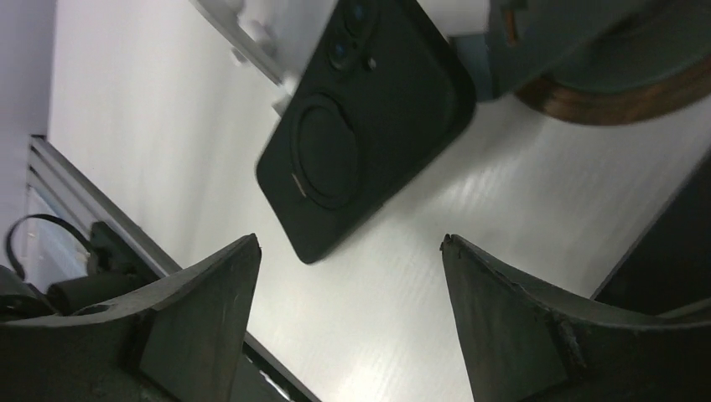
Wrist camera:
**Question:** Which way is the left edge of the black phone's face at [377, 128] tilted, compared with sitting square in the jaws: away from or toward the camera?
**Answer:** Away

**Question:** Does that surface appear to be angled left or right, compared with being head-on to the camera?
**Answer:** Left

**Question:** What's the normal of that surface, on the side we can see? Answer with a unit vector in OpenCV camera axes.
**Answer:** [-0.71, 0.26, -0.65]

